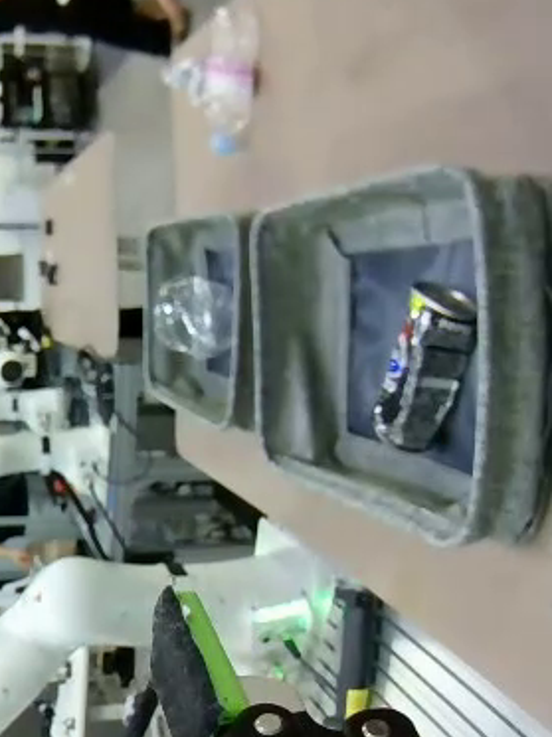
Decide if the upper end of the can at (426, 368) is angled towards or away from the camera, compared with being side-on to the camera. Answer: Towards the camera.
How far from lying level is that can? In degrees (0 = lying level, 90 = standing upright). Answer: 2 deg.
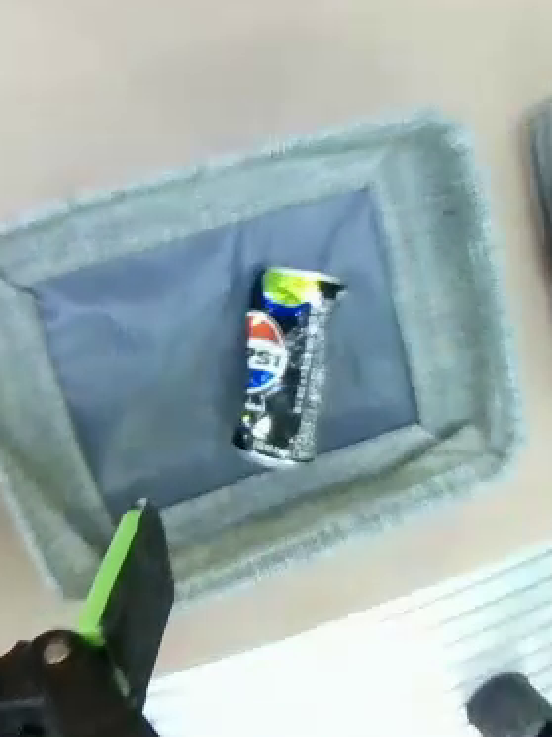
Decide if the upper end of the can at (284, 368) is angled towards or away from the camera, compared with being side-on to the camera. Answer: Towards the camera.
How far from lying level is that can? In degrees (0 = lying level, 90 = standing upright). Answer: 1 deg.
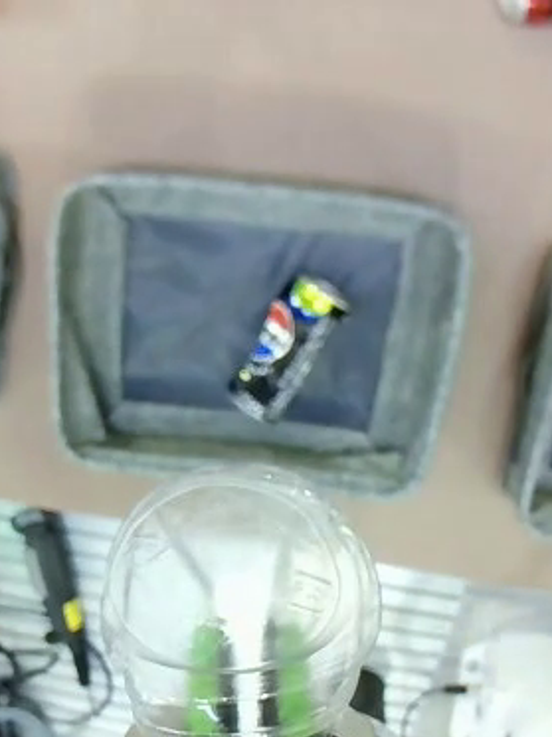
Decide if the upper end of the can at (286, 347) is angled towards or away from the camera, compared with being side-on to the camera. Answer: Towards the camera.
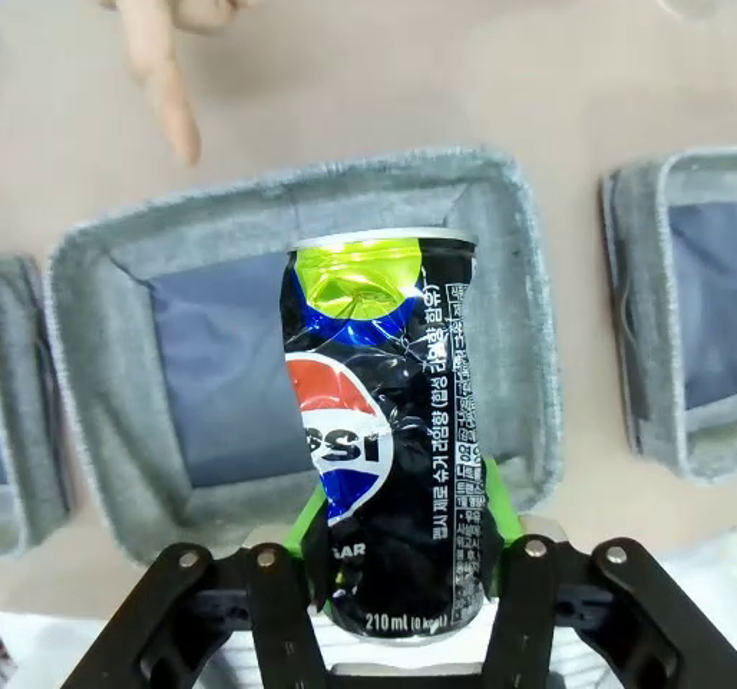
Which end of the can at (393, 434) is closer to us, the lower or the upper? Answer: The upper end.
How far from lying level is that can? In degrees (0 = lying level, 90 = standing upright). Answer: 1 deg.
